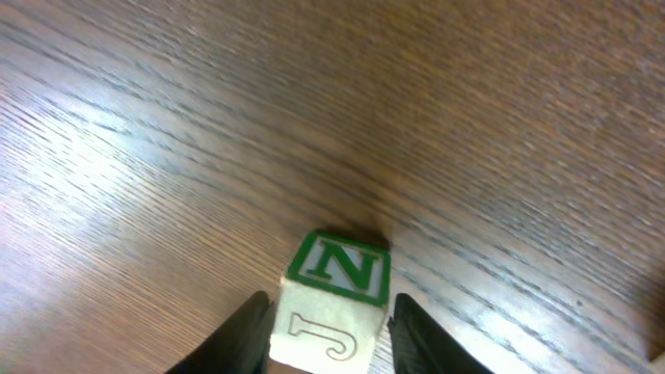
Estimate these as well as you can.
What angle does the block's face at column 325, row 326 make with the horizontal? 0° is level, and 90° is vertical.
11 degrees.
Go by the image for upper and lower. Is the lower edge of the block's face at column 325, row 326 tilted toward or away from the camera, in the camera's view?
Away.
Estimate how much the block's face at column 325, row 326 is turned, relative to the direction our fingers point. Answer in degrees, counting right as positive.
-8
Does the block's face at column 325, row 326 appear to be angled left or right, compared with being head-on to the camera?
Left.
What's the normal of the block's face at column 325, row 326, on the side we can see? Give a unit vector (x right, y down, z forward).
x=-0.13, y=0.16, z=-0.98
